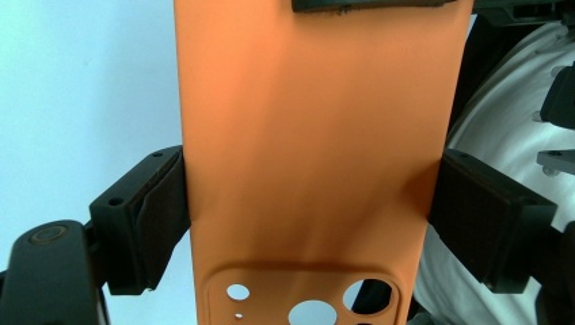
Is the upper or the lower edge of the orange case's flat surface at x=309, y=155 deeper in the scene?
the lower edge

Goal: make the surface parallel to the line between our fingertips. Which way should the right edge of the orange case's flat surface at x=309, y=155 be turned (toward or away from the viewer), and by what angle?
turn it 1° away from the viewer

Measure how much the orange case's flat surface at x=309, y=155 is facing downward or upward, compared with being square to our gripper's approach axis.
1° downward

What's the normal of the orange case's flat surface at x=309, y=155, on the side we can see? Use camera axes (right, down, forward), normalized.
(-0.01, 0.31, -0.95)

